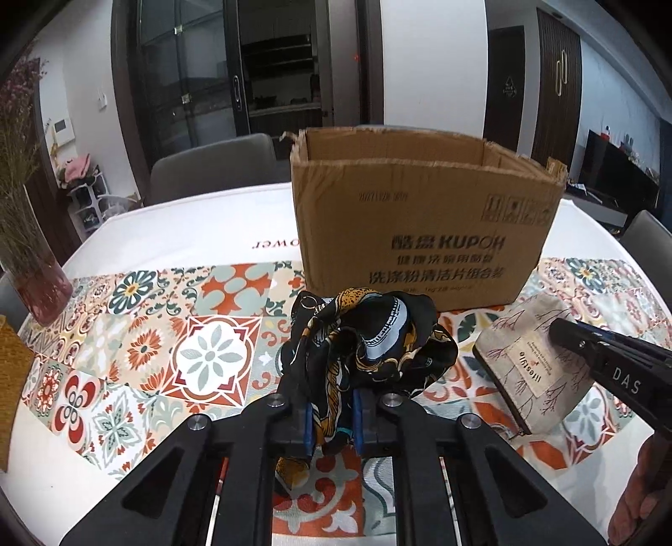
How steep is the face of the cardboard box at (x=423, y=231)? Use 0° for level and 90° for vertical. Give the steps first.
Normal (right, down, forward): [0.04, 0.66, -0.75]
Up: [-0.03, -0.77, -0.64]
Result: 89°
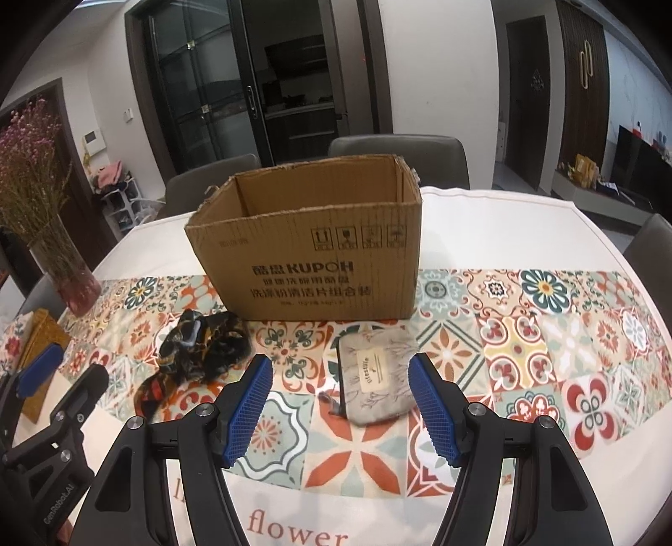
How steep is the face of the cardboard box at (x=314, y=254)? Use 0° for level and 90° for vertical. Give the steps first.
Normal (right, down, forward): [-0.09, 0.68, -0.73]
Up: [-0.14, -0.75, -0.65]
Result: 89°
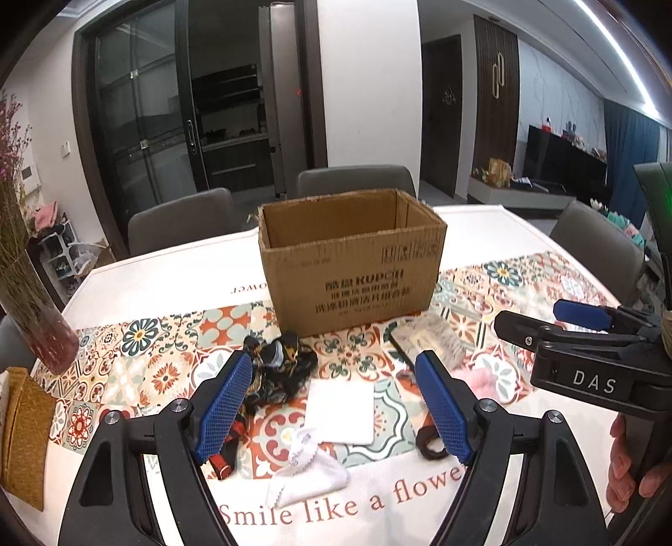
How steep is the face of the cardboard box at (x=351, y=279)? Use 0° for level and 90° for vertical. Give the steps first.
Normal (right, down, forward): [0.23, 0.58, -0.78]
Up: [-0.05, -0.81, -0.59]
Result: 89°
